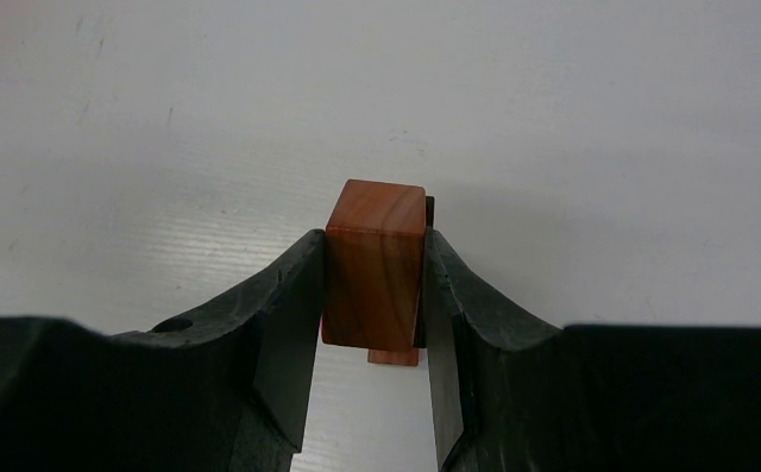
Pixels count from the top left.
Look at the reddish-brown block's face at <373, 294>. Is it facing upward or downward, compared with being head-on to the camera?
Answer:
downward
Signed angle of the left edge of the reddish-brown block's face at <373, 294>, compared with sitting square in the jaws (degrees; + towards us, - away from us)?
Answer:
-2
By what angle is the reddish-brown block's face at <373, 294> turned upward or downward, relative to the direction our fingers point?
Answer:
29° upward
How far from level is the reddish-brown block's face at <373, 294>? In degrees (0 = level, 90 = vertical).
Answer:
39°
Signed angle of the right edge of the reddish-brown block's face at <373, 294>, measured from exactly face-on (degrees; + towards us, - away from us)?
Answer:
6
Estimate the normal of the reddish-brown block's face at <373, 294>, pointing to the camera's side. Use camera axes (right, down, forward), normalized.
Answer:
x=-0.07, y=0.46, z=-0.89
